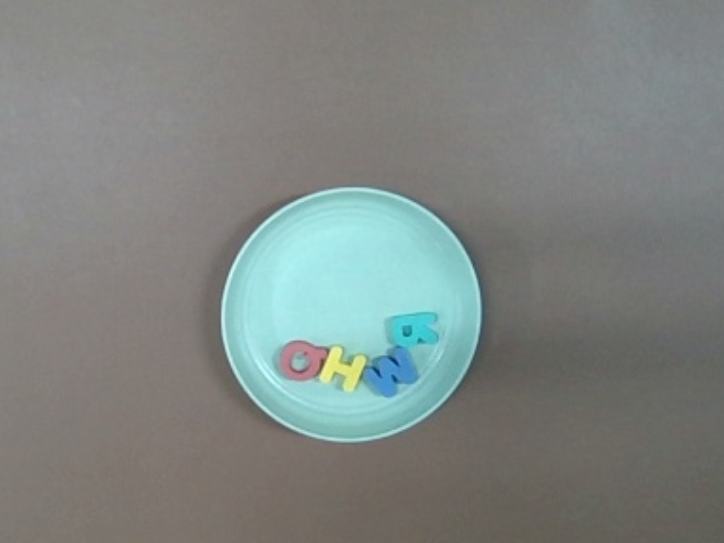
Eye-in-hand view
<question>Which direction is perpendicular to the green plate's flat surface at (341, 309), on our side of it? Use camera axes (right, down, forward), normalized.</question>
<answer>[0.14, 0.09, -0.99]</answer>
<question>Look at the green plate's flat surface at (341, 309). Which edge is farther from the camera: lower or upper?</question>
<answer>lower</answer>
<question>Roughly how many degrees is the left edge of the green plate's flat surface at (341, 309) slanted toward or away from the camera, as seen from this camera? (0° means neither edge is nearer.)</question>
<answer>7° toward</answer>
